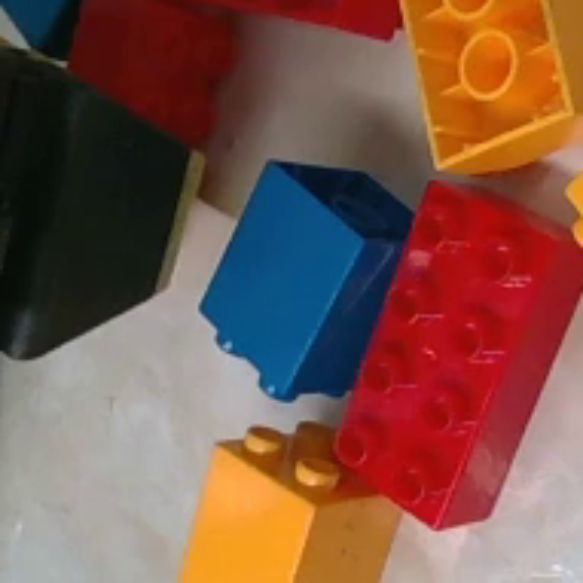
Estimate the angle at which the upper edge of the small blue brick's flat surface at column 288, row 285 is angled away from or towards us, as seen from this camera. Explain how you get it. Normal (right, down, forward): (-0.68, 0.00, -0.73)
Result: 0 degrees.
